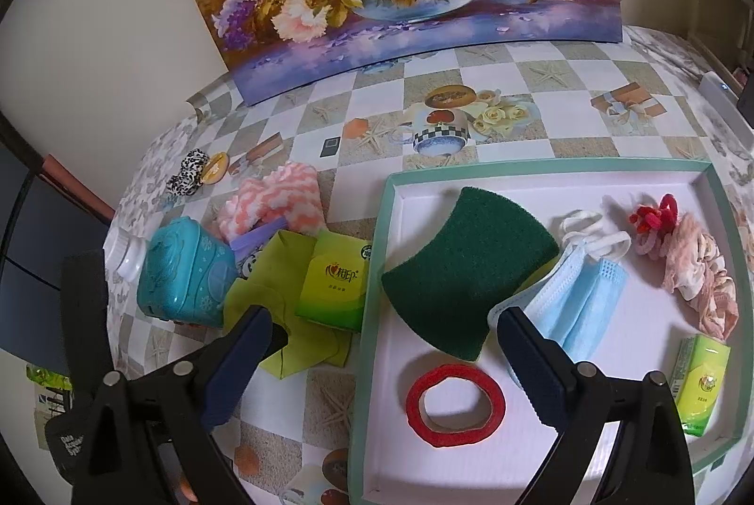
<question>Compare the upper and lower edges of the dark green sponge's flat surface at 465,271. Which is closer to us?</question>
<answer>Lower.</answer>
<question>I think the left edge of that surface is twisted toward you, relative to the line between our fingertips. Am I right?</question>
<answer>No.</answer>
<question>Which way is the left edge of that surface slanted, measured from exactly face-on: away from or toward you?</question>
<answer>Away.</answer>
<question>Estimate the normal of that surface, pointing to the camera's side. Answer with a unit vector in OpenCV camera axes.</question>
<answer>x=-0.40, y=-0.46, z=-0.79</answer>
